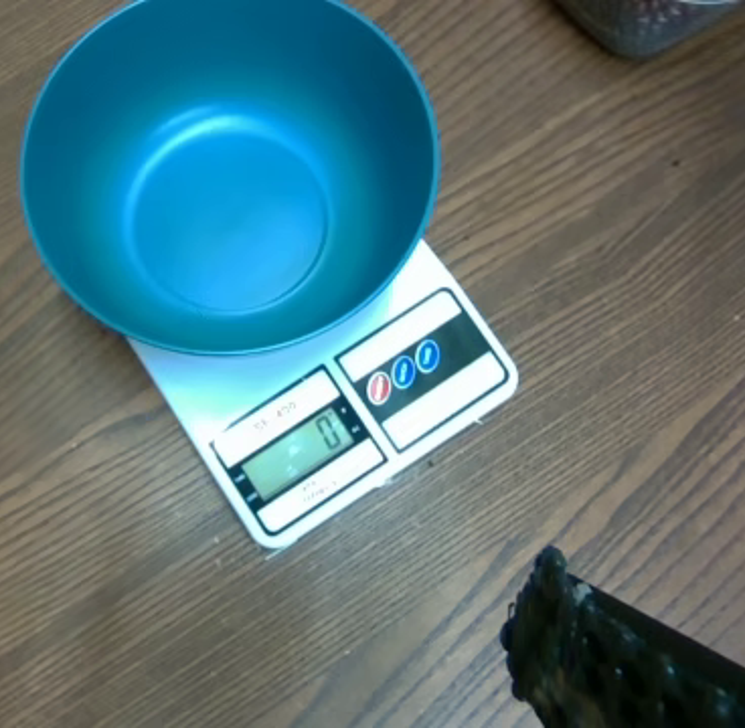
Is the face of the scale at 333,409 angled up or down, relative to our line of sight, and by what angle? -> up by 5°
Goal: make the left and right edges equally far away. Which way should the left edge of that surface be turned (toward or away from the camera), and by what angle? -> turn it away from the camera by 9°
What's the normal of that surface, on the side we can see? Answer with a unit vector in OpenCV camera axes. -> x=0.21, y=-0.16, z=-0.97
